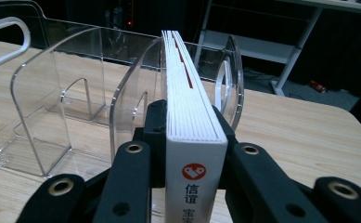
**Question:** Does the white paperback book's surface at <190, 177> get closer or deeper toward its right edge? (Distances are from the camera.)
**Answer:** deeper

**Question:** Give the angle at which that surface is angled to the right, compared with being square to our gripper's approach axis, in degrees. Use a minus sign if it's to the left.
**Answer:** 1

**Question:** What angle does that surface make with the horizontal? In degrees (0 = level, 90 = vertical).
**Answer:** 79 degrees

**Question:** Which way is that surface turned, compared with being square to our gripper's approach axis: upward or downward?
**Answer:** down

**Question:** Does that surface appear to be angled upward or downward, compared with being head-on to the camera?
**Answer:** down

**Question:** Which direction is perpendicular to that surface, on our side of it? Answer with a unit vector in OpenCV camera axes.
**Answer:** (0.10, 0.46, -0.88)

